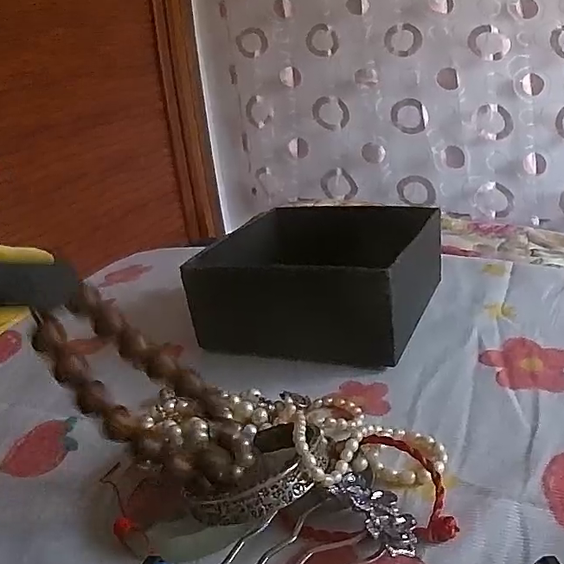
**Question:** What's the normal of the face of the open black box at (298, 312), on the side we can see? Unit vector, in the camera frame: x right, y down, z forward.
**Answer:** x=-0.44, y=0.38, z=-0.81

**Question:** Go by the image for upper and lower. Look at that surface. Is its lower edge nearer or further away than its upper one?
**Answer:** Further away.

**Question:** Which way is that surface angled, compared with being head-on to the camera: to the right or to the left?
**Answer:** To the left.

